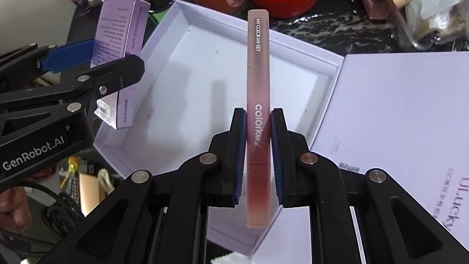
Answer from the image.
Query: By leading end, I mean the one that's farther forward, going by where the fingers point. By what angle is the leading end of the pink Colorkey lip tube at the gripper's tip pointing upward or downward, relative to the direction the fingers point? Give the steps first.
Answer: Ends: upper 258,9; lower 259,228
Axis, lower to upper (right, down, forward): x=0.01, y=-1.00, z=-0.03
Fingers: x=0.10, y=-0.56, z=0.82
Result: 57 deg up.
